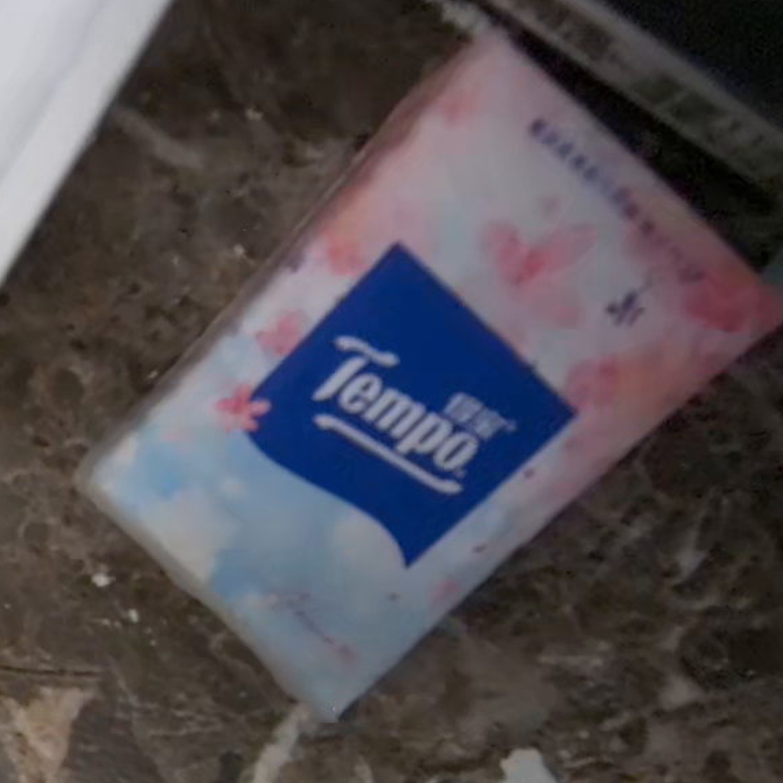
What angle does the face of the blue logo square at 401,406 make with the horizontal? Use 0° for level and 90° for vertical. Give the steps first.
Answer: Normal (right, down, forward): [0.37, 0.01, -0.93]
Up: [0.36, 0.02, -0.93]
Result: 0 deg
